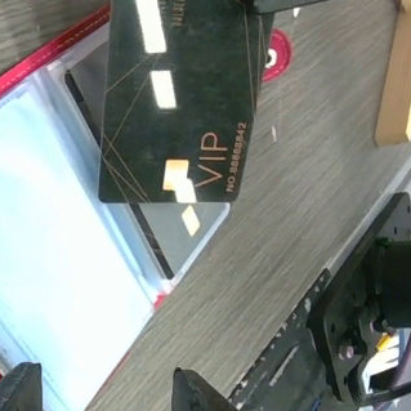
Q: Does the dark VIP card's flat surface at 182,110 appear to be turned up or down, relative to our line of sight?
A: Down
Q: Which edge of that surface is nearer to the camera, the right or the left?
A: Left
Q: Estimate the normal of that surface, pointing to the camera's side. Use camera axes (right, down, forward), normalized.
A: [0.30, 0.35, -0.89]
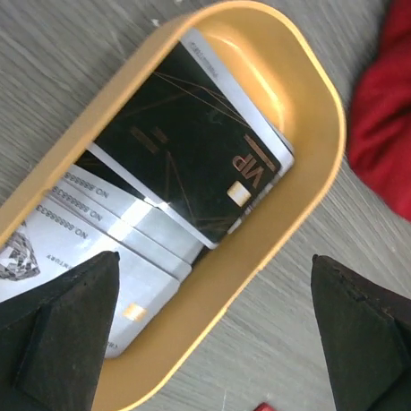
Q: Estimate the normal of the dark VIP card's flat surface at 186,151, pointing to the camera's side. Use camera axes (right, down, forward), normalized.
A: [0.41, 0.32, -0.85]
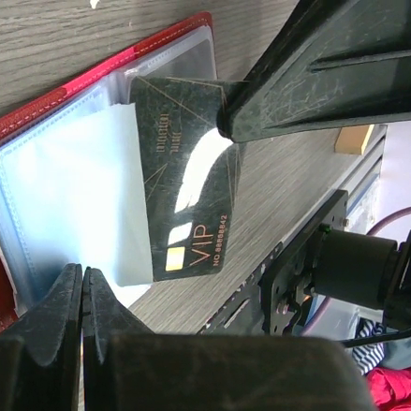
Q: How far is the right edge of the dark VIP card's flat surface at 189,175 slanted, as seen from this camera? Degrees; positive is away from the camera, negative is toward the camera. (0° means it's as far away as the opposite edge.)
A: 32
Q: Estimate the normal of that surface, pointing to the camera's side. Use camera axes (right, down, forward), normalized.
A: [0.54, 0.25, -0.80]
